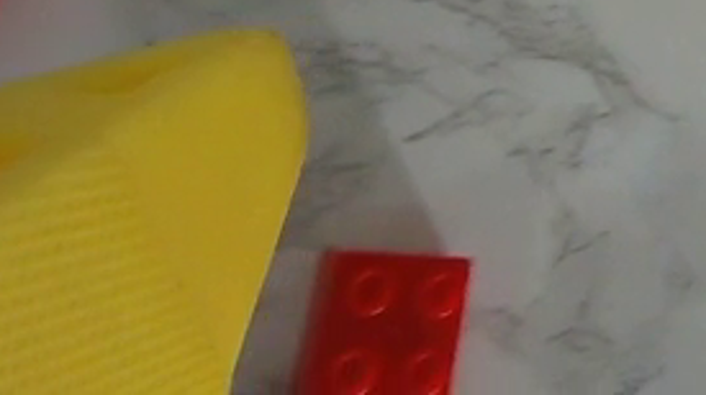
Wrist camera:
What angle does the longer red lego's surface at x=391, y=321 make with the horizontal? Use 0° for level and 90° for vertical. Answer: 0°
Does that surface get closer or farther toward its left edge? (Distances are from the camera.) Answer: Closer
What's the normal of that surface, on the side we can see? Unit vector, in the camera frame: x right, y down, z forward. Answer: (0.21, 0.01, -0.98)
